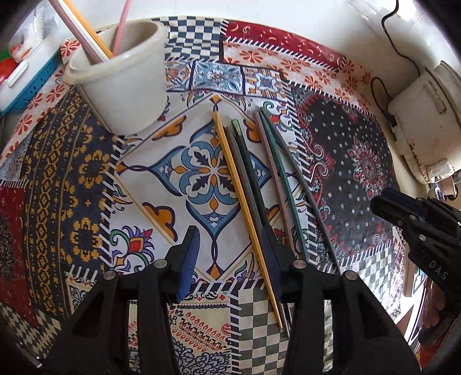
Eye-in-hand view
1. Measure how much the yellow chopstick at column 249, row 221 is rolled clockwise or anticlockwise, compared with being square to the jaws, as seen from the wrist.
19 degrees anticlockwise
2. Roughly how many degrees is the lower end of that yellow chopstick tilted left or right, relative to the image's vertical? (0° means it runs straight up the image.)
17 degrees right
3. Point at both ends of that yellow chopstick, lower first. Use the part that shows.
column 281, row 329 and column 213, row 111
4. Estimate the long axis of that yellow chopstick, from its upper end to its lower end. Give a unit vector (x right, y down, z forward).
[0.29, 0.94, -0.19]
